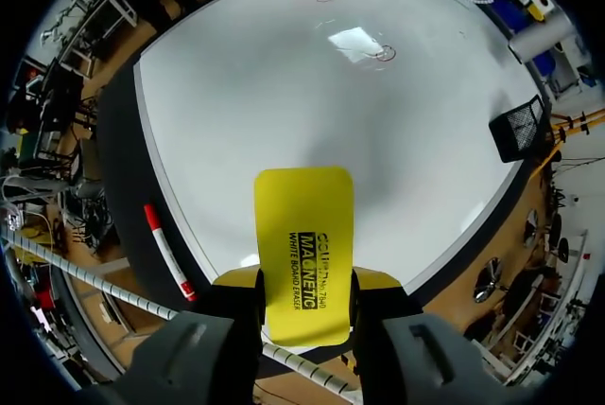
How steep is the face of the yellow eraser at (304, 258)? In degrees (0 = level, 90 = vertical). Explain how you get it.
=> Normal (right, down, forward): [-0.02, 0.03, -1.00]
Up: [-0.05, 0.03, -1.00]
Result: 2 deg
